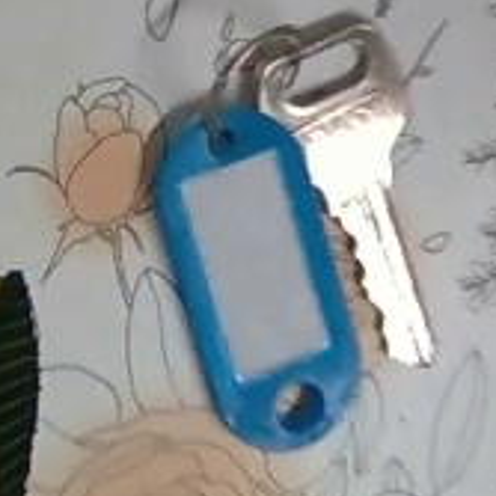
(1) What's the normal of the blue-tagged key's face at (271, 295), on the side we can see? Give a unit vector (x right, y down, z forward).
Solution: (0.31, 0.19, -0.93)
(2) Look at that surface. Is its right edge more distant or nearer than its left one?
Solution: more distant
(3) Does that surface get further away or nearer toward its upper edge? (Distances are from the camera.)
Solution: nearer
